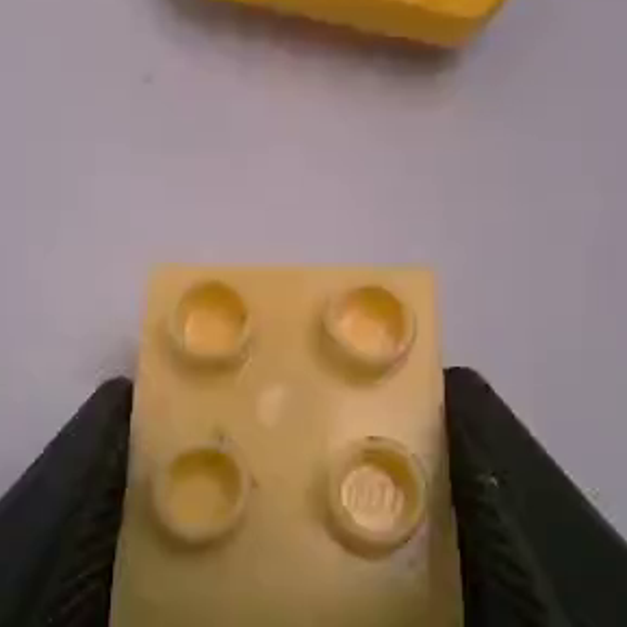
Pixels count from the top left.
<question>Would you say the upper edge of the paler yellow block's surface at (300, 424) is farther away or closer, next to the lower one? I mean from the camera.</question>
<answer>farther away</answer>
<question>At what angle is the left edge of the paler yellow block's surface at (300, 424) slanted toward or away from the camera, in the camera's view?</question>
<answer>toward by 3°</answer>
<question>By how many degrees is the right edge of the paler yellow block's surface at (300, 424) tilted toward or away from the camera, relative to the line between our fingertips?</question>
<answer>away by 3°</answer>
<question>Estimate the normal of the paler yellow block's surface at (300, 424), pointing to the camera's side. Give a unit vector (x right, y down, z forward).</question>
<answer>x=0.07, y=-0.31, z=-0.95</answer>
